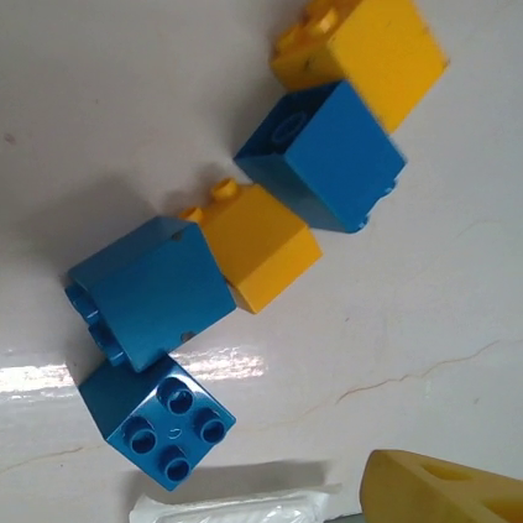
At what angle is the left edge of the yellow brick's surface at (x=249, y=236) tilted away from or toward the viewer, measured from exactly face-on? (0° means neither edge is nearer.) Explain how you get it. Normal (right, down, forward): (0.05, -0.37, -0.93)
Result: 1° toward
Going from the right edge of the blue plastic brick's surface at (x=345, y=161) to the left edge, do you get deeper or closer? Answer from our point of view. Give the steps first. Normal (right, down, forward): (0.54, 0.15, -0.83)
Result: closer
